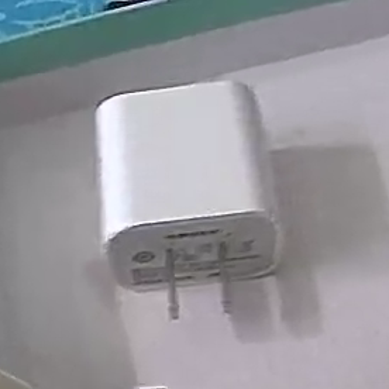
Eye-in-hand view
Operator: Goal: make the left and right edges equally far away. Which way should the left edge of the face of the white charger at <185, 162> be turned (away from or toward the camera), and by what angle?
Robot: turn it toward the camera by 5 deg
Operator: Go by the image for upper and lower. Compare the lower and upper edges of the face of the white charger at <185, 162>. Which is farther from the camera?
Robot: the upper edge
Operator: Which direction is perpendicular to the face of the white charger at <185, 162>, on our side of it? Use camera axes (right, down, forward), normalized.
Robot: [-0.05, -0.60, -0.80]
